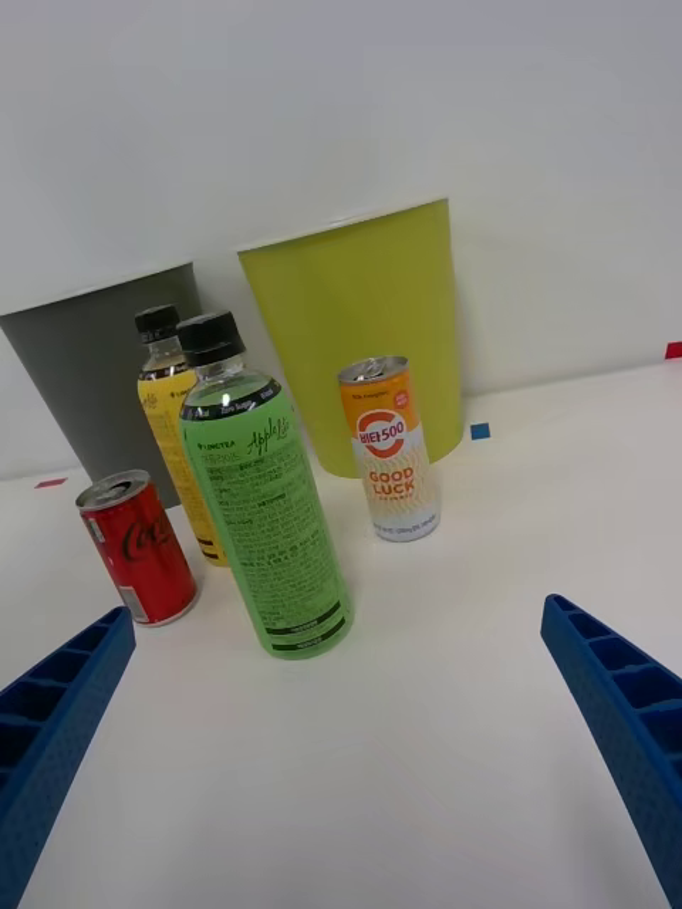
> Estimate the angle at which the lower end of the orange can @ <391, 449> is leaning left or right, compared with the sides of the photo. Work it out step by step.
Ends: lower <412, 539>; upper <370, 358>
Result: 13 deg right.
